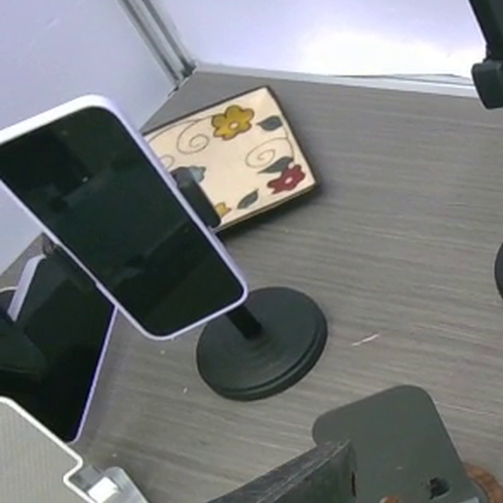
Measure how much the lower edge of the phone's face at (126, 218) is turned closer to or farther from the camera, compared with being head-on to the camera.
25 degrees farther
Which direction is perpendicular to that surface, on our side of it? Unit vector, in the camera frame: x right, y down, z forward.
x=0.17, y=0.46, z=-0.87
